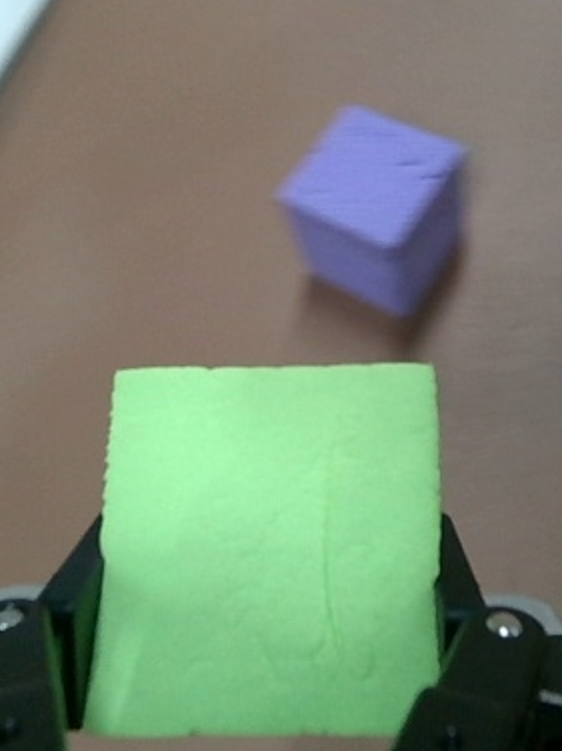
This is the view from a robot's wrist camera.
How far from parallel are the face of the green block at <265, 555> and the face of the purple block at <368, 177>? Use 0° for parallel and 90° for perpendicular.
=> 10°
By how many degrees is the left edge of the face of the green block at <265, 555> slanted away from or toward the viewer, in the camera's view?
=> 7° away from the viewer
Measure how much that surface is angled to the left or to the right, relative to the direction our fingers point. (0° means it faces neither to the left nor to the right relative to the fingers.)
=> 3° to the left
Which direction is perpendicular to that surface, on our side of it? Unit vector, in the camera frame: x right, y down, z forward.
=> [-0.10, -0.29, -0.95]
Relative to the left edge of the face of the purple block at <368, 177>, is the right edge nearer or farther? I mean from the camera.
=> nearer
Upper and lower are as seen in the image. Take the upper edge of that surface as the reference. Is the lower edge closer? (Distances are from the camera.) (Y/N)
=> Y
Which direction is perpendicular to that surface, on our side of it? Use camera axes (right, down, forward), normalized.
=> [-0.24, -0.38, -0.89]
